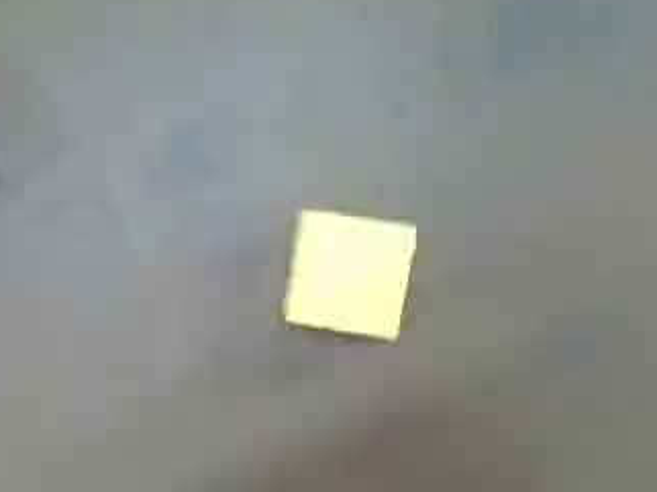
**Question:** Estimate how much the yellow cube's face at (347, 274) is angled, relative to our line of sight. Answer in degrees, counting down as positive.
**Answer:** 3

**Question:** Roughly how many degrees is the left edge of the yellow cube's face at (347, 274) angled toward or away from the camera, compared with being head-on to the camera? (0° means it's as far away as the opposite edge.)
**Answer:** toward the camera by 8°

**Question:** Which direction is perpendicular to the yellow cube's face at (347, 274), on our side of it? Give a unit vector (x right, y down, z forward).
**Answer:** [0.11, 0.03, -0.99]

